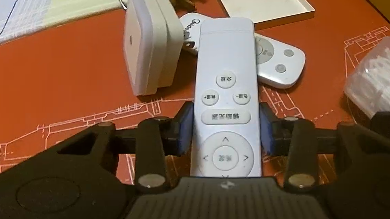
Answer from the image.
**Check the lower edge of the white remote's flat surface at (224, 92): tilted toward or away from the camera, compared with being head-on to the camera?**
toward

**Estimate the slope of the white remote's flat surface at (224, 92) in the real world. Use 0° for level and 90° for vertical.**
7 degrees

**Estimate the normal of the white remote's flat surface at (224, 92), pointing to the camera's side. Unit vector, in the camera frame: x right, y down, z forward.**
[-0.16, -0.40, -0.90]

